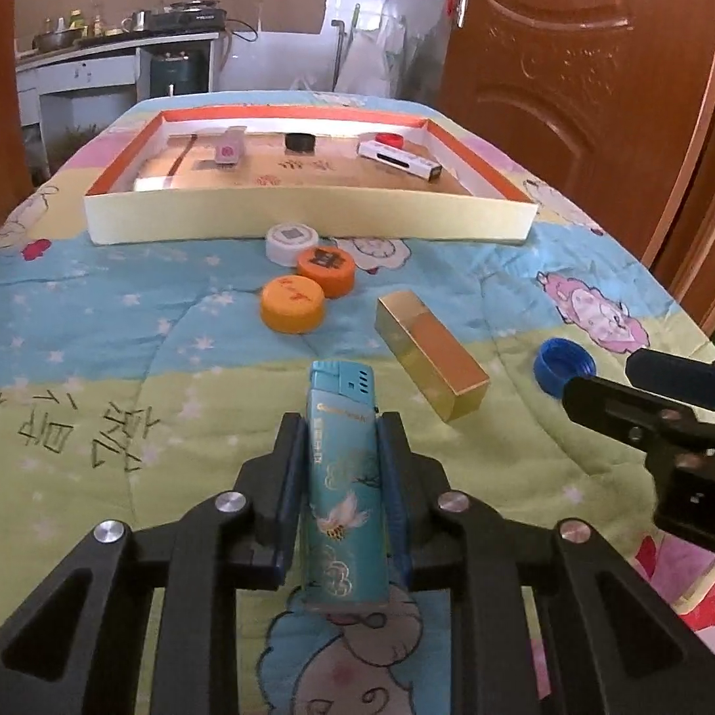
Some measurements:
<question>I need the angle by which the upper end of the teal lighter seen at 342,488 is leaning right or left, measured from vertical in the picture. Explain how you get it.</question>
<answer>Ends: upper 339,361; lower 344,613
Result: 1° left</answer>
